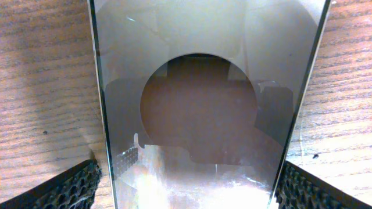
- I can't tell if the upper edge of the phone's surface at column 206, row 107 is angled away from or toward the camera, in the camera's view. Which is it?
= toward the camera
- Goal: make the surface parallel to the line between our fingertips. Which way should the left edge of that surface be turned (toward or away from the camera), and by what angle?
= 0°
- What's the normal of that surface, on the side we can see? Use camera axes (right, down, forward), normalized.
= x=-0.01, y=0.36, z=-0.93
